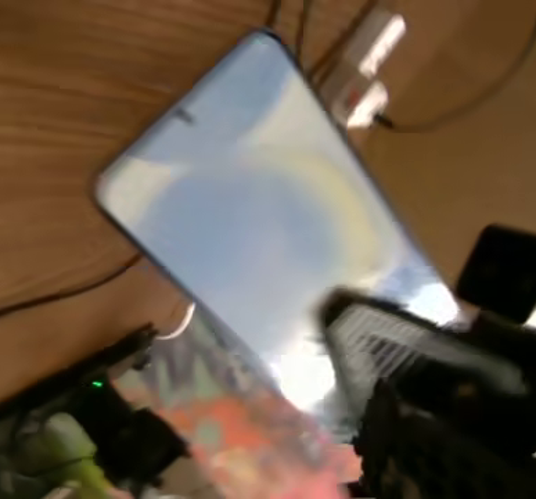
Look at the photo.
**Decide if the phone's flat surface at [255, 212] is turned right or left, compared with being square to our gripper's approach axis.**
right

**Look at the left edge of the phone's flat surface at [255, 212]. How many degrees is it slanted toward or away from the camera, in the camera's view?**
25 degrees toward the camera

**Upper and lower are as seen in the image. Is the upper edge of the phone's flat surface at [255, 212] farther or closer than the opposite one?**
closer

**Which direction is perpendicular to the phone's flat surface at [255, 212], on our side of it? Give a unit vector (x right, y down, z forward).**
(0.44, 0.28, -0.85)

